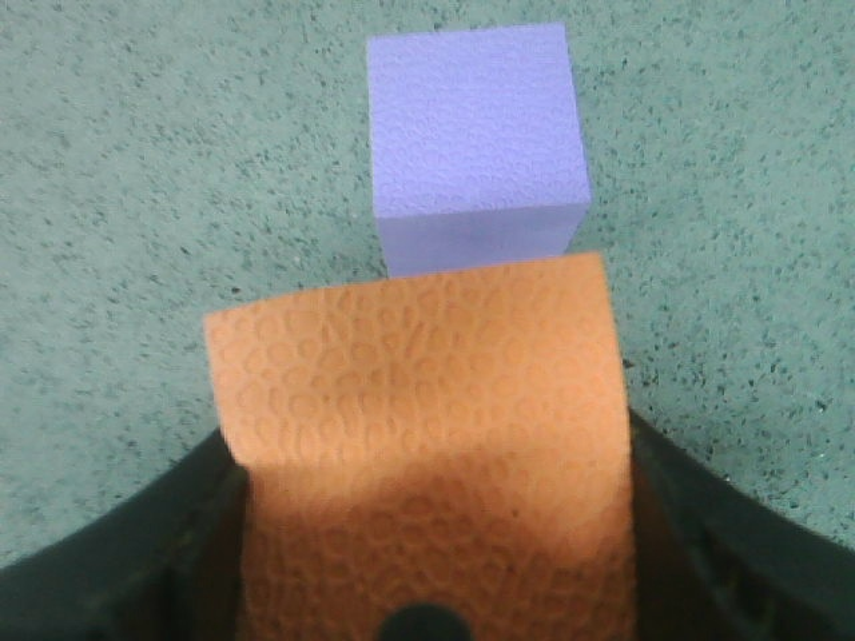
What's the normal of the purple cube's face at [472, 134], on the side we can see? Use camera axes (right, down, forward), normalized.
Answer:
[-0.03, -0.27, -0.96]
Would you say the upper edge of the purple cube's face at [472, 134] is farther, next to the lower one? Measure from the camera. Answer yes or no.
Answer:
yes
